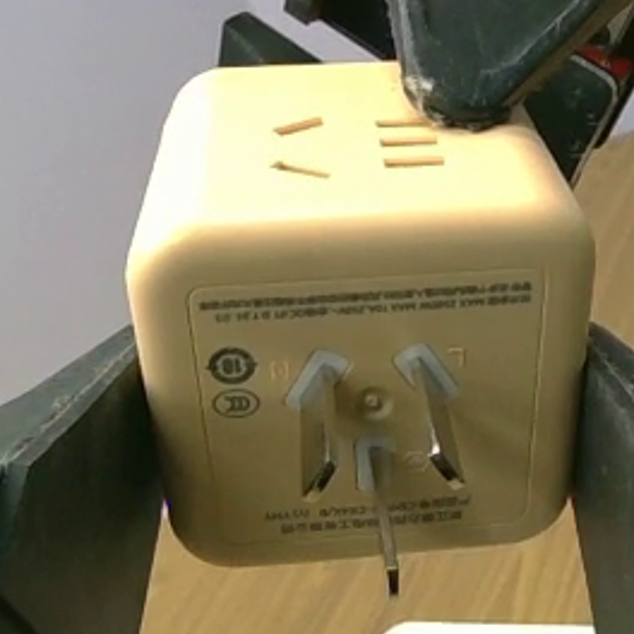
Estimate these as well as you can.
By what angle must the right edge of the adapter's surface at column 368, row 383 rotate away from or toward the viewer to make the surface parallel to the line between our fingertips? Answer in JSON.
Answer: {"turn": "toward", "degrees": 6}
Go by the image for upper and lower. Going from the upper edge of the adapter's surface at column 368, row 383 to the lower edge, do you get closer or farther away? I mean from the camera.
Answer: farther away
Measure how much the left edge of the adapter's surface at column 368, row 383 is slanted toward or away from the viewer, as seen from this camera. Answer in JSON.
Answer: {"direction": "toward", "degrees": 5}
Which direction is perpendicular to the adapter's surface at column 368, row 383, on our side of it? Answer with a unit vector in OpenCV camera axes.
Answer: [0.02, 0.50, -0.87]
